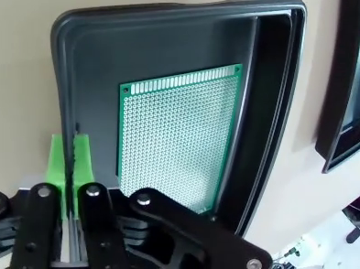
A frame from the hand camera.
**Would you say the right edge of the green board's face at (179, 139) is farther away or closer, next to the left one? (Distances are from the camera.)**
Farther away

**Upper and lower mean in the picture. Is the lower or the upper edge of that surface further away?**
The lower edge

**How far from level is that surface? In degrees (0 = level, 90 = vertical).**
2°

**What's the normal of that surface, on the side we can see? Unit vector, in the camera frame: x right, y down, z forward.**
[0.45, 0.54, -0.71]

